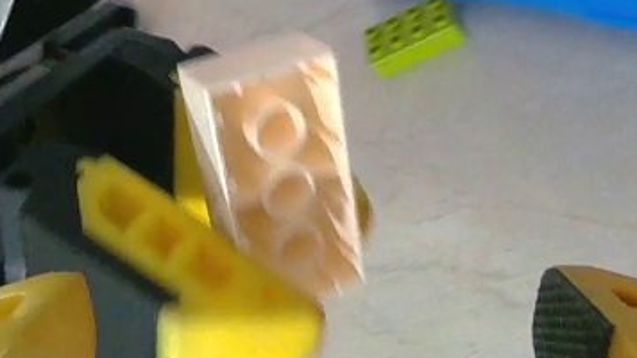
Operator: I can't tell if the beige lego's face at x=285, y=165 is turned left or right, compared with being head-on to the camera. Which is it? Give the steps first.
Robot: Normal (right, down, forward): (0.40, 0.36, -0.85)
Result: right
